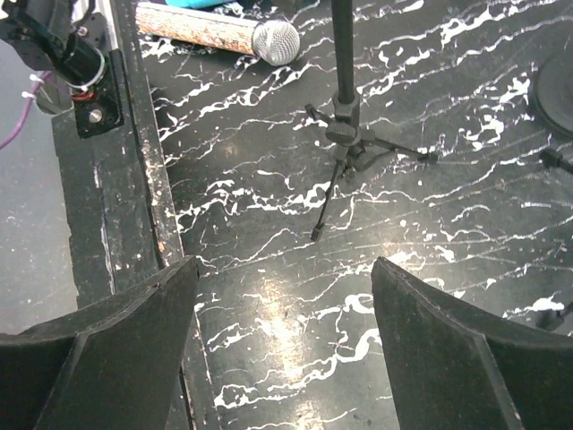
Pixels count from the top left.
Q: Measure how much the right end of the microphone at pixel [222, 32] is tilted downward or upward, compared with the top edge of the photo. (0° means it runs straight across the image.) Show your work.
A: Ends: right [300, 47]; left [136, 16]
Result: 11° downward
